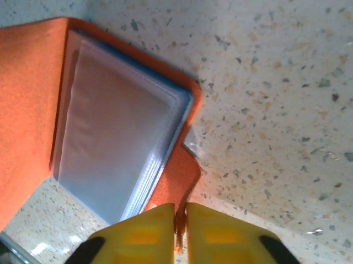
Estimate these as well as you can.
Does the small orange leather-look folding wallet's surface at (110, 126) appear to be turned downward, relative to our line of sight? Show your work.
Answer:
Normal (right, down, forward): (-0.44, 0.27, -0.85)
Result: yes
